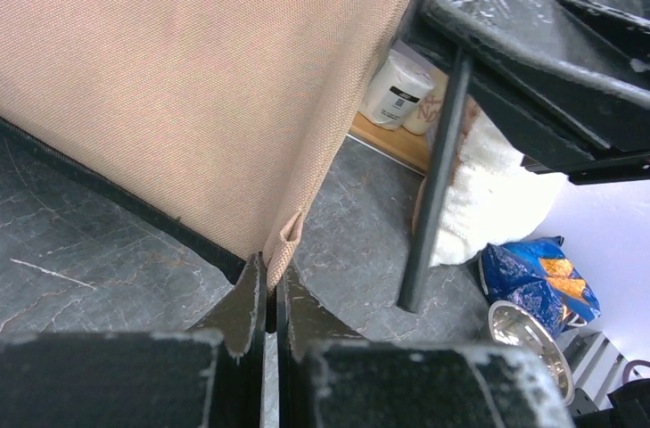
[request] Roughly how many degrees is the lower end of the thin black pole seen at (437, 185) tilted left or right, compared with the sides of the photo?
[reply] 12° left
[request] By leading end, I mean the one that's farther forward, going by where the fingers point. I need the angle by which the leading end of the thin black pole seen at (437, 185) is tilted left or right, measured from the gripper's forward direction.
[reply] 18° right
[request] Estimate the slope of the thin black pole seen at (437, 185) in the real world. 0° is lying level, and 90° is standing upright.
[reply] 36°
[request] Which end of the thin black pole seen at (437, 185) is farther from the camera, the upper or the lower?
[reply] the upper end
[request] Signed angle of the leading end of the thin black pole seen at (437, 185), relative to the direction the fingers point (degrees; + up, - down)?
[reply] 32
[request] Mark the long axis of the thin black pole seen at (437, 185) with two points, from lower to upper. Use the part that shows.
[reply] (408, 311) and (466, 47)
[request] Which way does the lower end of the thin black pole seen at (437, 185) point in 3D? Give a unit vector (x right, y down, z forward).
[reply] [-0.25, 0.96, -0.16]
